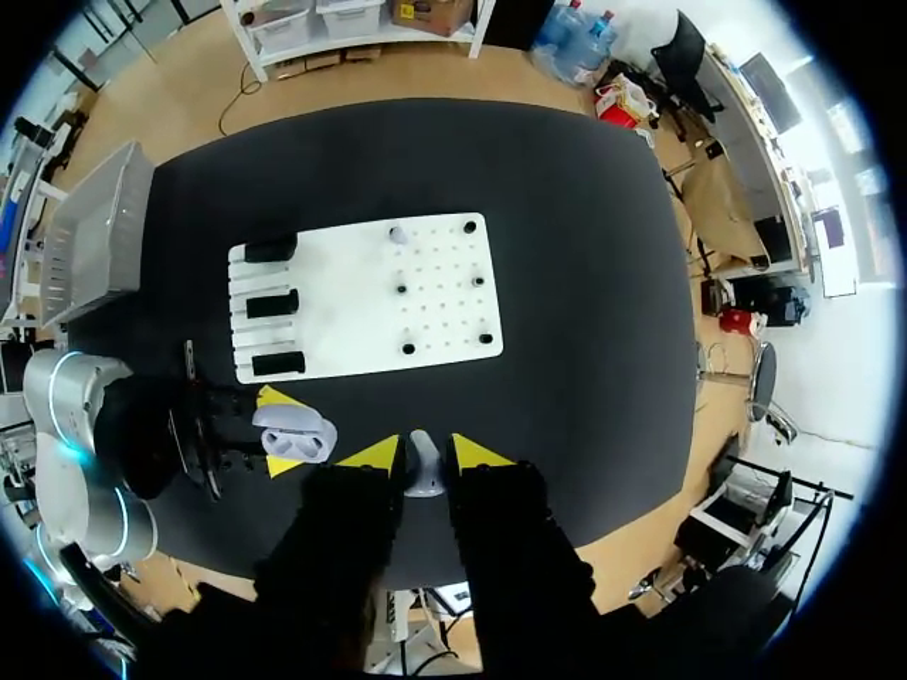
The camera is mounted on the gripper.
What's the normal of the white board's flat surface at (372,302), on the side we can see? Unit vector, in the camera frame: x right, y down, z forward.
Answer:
x=0.17, y=0.03, z=-0.99
